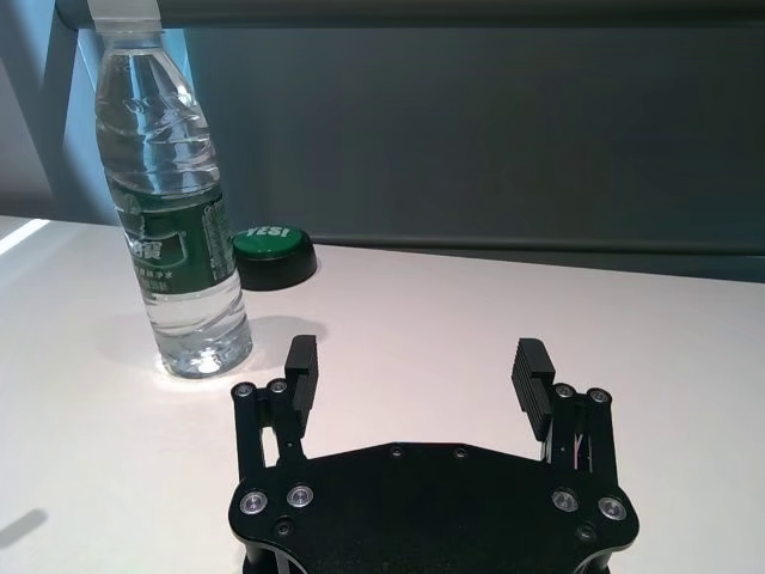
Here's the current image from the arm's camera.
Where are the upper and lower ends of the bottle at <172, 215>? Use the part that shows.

<126, 29> and <212, 375>

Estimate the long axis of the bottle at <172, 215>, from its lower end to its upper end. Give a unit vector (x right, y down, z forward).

x=-0.03, y=-0.89, z=-0.46

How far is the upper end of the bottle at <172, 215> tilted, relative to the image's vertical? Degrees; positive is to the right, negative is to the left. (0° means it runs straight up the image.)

-14

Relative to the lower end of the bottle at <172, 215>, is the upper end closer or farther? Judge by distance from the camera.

closer

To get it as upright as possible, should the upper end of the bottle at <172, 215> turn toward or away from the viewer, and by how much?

turn it 3 degrees toward the viewer

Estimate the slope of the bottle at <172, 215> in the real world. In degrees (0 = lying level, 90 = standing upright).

87 degrees

